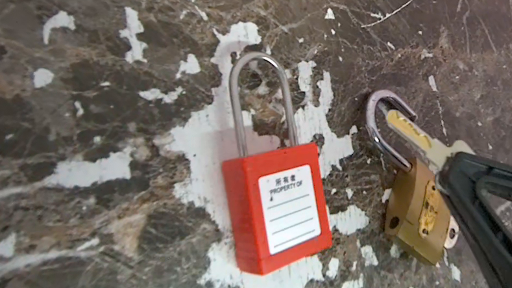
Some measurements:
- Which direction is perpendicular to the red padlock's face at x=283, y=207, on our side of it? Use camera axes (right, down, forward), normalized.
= x=0.49, y=-0.09, z=-0.86
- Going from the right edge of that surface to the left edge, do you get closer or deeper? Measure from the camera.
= closer
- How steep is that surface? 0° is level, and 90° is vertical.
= 1°
